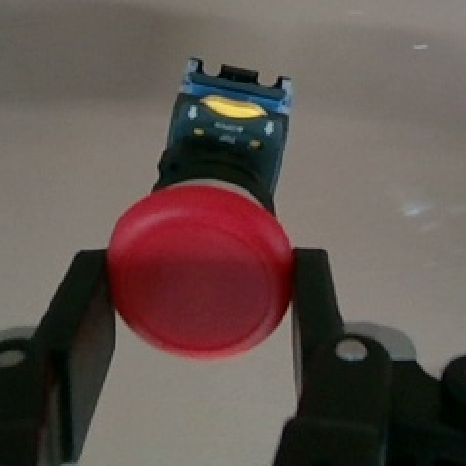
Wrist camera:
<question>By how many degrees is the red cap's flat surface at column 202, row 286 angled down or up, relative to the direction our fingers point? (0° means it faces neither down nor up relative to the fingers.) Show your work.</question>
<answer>Normal (right, down, forward): (-0.07, 0.50, -0.86)
Fingers: (0.02, -0.37, 0.93)
Result: Down by 9°.</answer>
